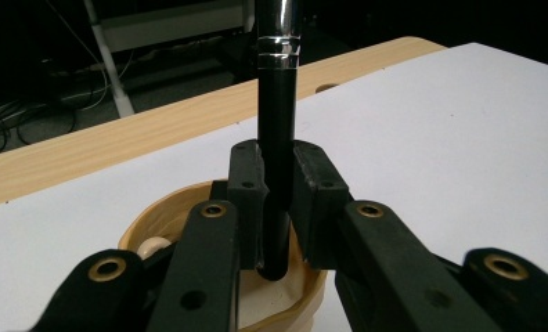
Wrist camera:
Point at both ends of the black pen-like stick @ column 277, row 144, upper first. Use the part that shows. column 279, row 0 and column 276, row 279
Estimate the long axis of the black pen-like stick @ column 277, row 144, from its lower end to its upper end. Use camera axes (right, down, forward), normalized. x=0.01, y=-0.97, z=-0.23
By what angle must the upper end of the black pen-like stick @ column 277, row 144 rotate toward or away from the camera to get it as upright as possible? turn it 30° toward the camera
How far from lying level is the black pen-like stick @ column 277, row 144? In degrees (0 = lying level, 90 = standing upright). 60°
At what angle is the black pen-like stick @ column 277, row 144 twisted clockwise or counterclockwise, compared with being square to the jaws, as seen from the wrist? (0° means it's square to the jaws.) 0°
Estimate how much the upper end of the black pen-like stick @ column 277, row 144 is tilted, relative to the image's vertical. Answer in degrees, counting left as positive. -1
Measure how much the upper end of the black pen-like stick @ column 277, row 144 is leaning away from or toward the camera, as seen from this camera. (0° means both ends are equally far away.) 11° toward the camera
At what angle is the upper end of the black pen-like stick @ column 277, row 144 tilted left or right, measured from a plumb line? 2° left
